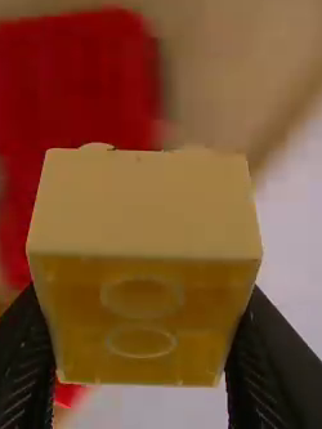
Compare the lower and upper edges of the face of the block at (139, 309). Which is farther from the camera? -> the lower edge
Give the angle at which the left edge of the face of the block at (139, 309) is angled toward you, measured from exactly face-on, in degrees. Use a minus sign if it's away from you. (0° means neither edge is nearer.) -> -4
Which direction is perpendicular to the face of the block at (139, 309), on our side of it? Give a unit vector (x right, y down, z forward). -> [0.00, 0.78, -0.63]
